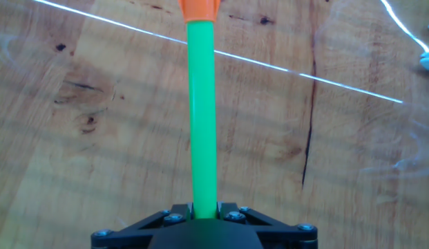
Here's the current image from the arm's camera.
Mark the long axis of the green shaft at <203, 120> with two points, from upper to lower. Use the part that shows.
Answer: <199, 21> and <207, 218>
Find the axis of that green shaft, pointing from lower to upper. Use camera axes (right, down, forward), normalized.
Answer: (-0.04, -0.99, -0.10)
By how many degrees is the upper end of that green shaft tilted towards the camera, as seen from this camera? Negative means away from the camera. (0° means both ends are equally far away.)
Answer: 5
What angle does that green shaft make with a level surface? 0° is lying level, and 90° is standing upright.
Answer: 20 degrees
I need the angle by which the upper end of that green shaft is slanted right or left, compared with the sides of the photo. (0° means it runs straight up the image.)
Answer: 2 degrees left
